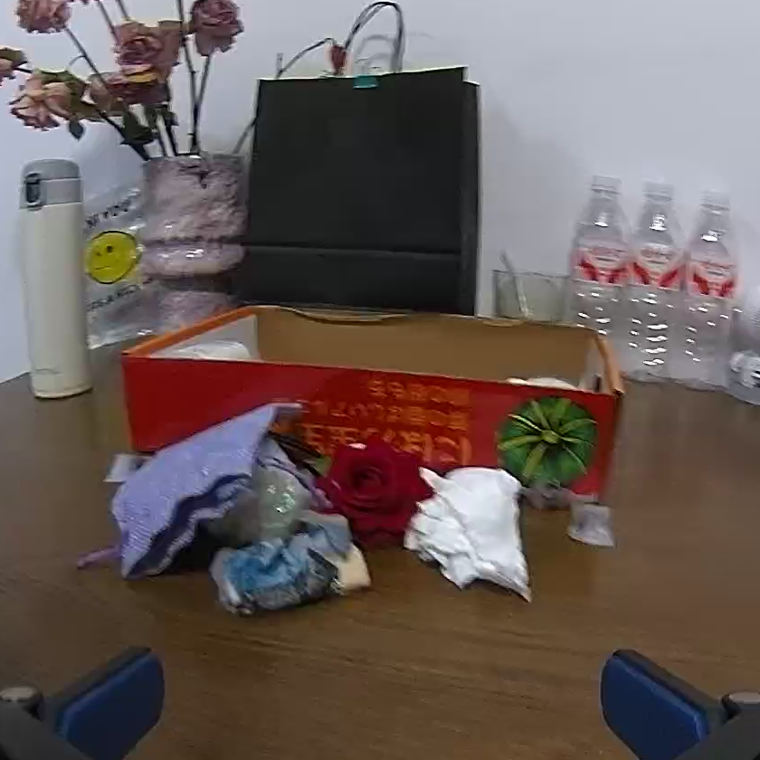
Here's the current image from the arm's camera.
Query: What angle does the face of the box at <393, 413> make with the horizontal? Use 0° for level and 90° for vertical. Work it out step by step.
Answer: Normal (right, down, forward): [-0.24, 0.27, -0.93]
Up: [0.02, -0.97, -0.24]
Result: 88°.
